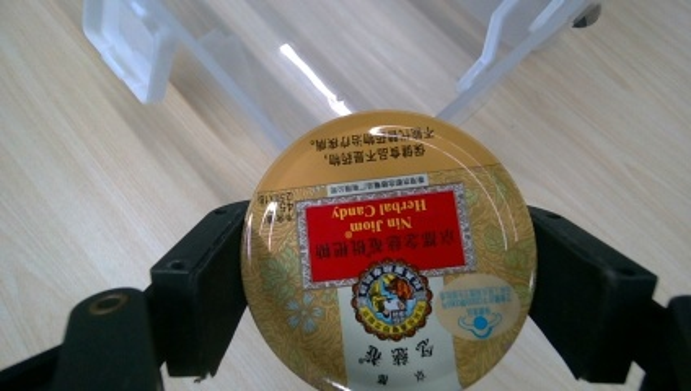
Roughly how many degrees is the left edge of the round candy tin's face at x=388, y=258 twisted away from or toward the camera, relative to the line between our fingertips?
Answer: 2° away from the camera
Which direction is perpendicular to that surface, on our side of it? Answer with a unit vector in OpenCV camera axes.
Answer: (-0.03, -0.12, -0.99)
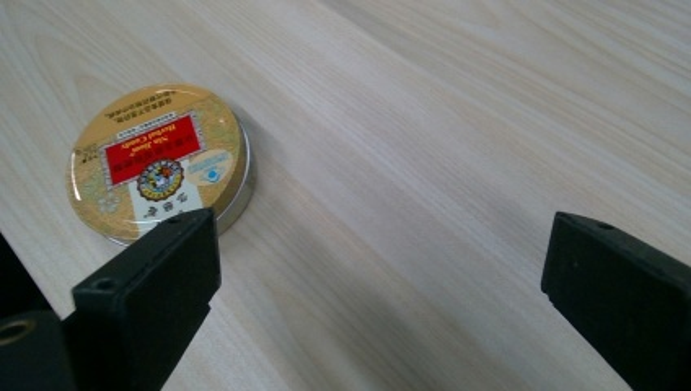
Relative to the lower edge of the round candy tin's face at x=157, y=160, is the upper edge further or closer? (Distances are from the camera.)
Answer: further
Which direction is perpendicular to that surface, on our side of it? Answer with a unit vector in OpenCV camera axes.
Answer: (-0.05, -0.36, -0.93)
